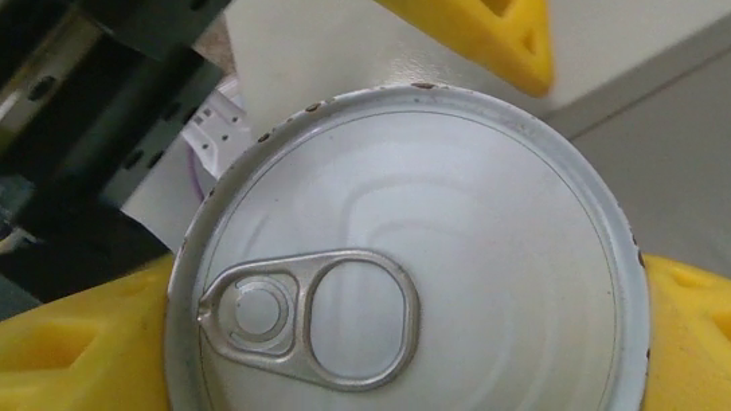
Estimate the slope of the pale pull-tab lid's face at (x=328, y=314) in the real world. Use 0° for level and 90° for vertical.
35°
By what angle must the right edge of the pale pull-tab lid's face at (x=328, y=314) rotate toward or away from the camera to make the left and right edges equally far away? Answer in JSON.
{"turn": "away", "degrees": 6}
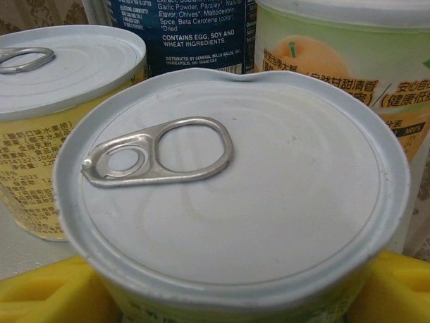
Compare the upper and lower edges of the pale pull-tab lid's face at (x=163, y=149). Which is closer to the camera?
lower
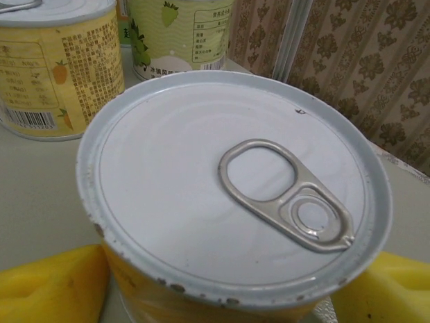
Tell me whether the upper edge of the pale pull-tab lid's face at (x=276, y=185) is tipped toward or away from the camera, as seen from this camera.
away
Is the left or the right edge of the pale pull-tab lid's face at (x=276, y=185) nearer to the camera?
left
